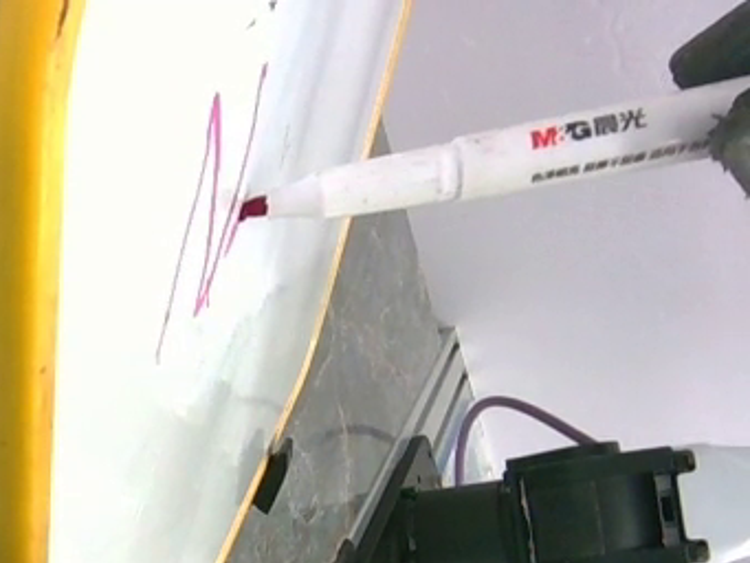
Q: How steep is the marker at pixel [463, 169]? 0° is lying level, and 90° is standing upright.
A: 78 deg
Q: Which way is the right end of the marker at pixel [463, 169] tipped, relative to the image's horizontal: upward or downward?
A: up
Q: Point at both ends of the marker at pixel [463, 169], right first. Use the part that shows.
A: [747, 113] and [240, 212]
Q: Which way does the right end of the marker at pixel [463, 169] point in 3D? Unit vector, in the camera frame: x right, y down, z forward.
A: (0.99, -0.10, -0.12)
